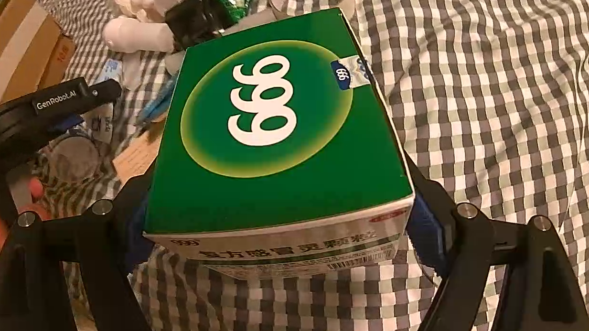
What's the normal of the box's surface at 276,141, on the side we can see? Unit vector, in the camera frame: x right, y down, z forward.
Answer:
[-0.20, -0.47, -0.86]
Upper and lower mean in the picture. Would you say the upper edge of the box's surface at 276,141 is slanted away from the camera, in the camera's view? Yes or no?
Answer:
Yes
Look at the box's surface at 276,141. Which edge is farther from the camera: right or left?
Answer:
The left edge
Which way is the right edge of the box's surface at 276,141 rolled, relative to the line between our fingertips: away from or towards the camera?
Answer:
Towards the camera
